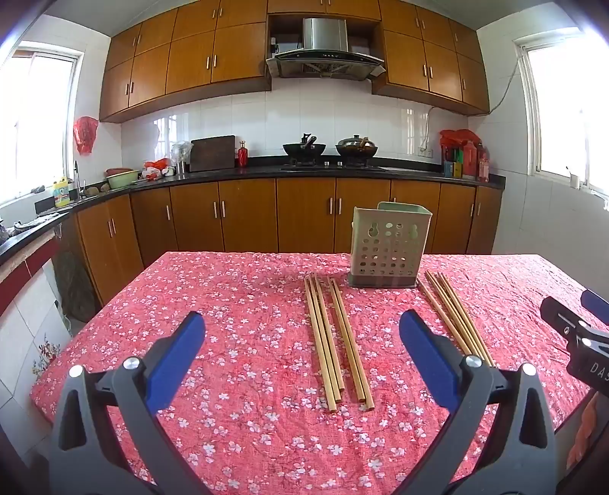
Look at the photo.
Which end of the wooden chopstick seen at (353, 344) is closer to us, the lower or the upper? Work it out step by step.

Ends: upper (333, 278); lower (372, 409)
Axis, lower to upper (right, down, forward): (-0.05, -0.37, 0.93)
Result: the lower end

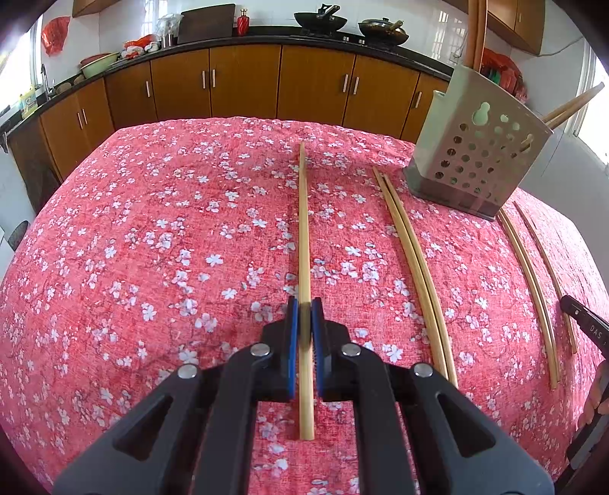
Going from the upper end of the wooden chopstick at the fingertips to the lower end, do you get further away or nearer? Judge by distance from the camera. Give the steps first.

Ends: lower (307, 440); upper (302, 142)
Axis, upper to lower (right, down, forward): (0.01, 0.78, -0.63)
Result: nearer

